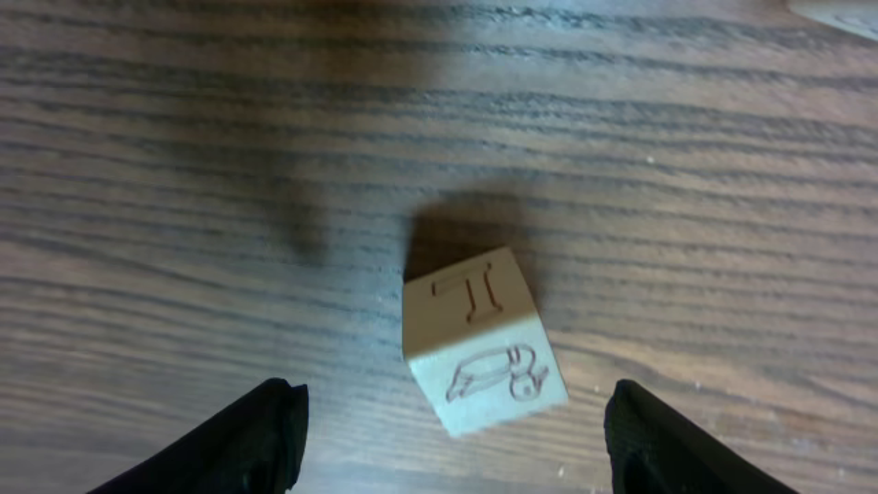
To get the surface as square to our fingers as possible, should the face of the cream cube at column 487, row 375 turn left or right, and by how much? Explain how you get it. Normal (right, down, forward): (0.05, 0.46, -0.89)
Fingers: (0.01, -0.44, 0.90)
Result: Turn it 3 degrees left.
